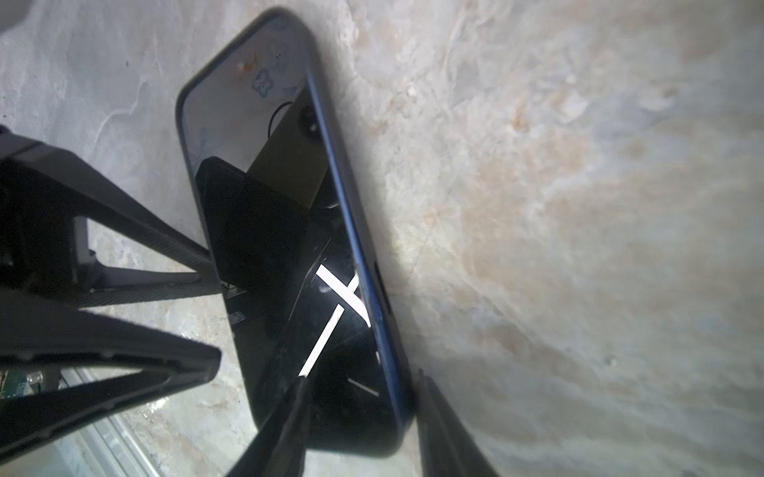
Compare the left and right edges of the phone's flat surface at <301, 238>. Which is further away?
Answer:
The left edge
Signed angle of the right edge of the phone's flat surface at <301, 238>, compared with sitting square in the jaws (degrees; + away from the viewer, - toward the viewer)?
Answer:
-25
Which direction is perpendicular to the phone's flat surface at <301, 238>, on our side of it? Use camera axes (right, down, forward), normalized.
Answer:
[-0.35, 0.08, -0.93]
